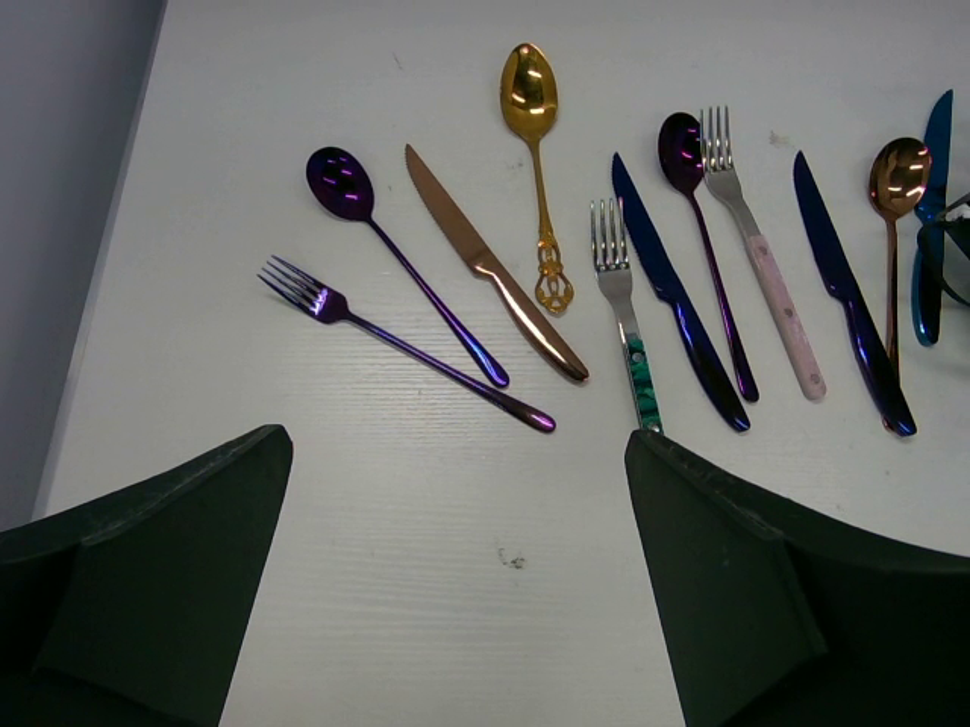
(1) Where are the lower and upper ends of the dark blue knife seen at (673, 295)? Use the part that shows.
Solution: (739, 432) and (607, 159)
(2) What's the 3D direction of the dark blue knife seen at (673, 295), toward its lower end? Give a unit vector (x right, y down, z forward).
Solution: [0.32, 0.90, -0.30]
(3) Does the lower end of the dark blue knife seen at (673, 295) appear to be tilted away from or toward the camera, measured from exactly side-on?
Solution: Toward
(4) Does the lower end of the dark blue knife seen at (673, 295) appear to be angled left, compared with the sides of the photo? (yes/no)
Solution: No
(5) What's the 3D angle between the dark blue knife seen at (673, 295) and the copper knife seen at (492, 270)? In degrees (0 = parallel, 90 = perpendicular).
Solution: 16°
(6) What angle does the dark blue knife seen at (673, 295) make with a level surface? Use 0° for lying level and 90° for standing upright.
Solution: 1°
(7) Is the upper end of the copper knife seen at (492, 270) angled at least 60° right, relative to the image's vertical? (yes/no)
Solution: No
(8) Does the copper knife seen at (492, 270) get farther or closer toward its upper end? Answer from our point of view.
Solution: Farther
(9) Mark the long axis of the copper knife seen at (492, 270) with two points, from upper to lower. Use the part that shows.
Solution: (399, 152) and (580, 383)
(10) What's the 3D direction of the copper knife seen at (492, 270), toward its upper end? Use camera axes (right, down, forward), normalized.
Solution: [-0.57, -0.78, 0.27]
